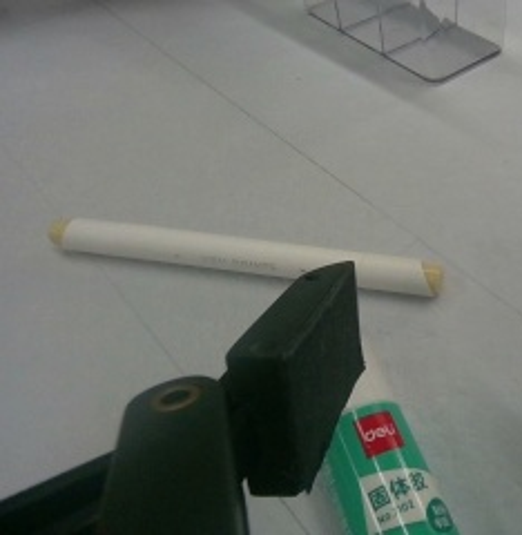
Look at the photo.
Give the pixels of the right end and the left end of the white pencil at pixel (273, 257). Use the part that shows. (443, 277) and (49, 232)
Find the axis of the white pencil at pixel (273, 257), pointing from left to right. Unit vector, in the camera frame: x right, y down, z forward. x=0.88, y=0.11, z=-0.46
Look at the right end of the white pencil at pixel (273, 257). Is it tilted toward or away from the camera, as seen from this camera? toward
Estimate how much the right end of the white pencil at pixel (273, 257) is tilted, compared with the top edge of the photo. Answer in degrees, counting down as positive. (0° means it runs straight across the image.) 6
